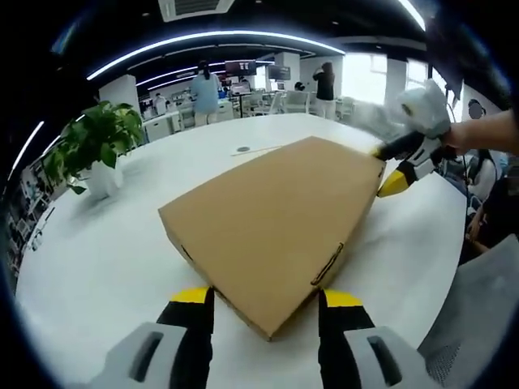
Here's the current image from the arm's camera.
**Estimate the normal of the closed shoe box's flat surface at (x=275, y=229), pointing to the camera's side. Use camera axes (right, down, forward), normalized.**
(-0.04, -0.80, -0.59)

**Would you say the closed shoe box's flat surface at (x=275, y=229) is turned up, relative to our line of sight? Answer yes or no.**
Yes.

